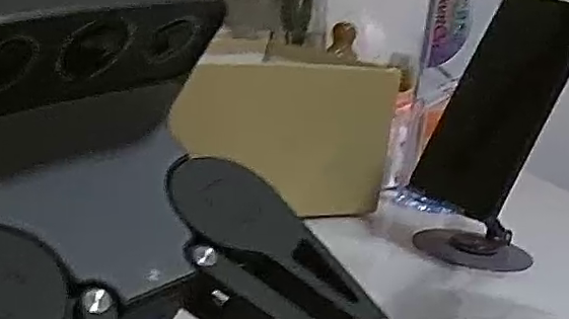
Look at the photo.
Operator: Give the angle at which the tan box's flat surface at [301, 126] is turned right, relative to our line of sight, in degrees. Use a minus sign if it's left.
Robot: 28
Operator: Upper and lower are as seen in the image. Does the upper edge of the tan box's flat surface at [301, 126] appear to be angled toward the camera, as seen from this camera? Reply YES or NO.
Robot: YES
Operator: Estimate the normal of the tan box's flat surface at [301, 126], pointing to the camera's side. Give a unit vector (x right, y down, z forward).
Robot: (0.45, 0.24, -0.86)
